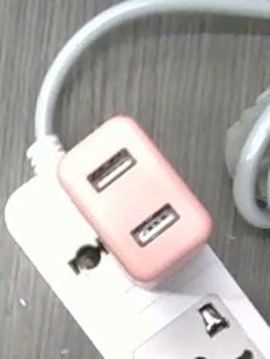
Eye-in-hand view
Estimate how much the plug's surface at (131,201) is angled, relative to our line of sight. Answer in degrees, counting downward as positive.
-9
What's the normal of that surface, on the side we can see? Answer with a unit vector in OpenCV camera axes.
x=-0.02, y=-0.18, z=-0.98
